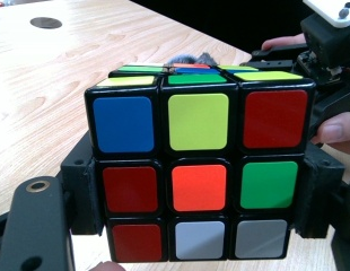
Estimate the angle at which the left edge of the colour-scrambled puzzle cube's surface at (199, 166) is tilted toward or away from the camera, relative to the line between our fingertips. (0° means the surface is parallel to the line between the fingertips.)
Away from the camera by 2 degrees.
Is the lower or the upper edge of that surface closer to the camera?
The upper edge.
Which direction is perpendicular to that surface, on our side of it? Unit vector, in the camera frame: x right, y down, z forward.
[0.02, 0.29, -0.96]
